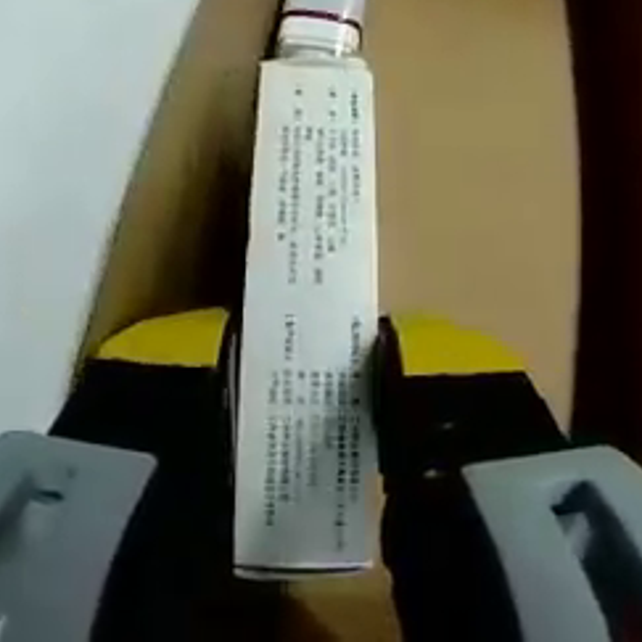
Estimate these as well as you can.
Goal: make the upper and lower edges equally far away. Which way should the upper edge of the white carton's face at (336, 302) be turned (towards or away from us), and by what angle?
Turn it 12° towards us.
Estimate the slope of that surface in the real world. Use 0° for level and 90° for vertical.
3°.
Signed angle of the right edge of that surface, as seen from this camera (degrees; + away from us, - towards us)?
8
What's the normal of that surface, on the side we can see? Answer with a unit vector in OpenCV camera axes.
x=0.11, y=-0.17, z=-0.98
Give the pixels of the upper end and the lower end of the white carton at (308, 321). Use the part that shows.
(314, 58) and (302, 578)
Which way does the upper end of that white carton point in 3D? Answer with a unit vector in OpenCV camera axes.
x=0.01, y=-0.99, z=0.17
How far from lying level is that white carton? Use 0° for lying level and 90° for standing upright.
2°.
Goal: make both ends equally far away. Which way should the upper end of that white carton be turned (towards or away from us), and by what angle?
Turn it 12° towards us.
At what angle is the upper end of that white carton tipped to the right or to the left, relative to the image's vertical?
1° right.
